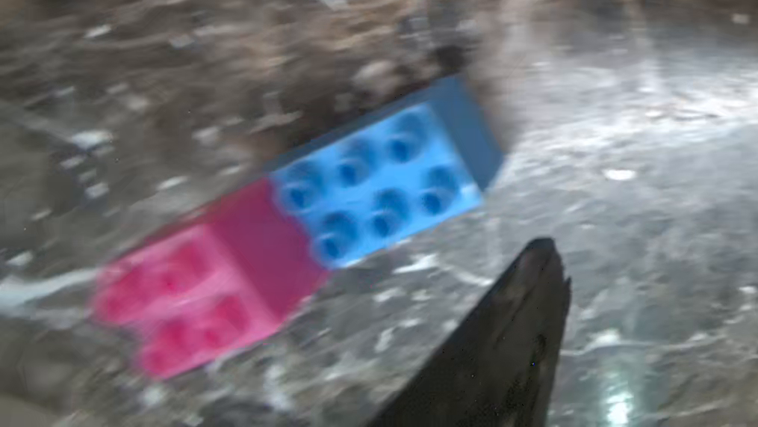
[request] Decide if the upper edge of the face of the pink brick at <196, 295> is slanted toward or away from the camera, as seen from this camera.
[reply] Toward the camera.
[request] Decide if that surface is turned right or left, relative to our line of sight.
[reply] Left.
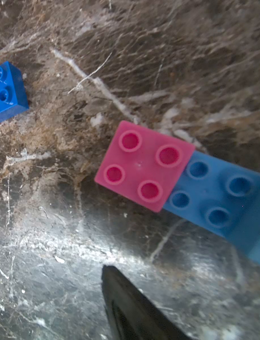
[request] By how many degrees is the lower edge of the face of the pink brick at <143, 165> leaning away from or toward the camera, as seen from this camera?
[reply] 3 degrees away from the camera.
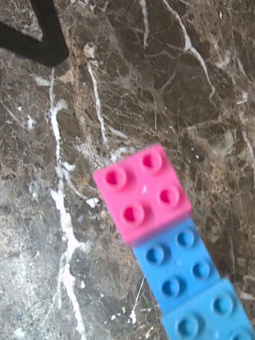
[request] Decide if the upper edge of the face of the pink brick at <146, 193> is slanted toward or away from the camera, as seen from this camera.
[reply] Away from the camera.
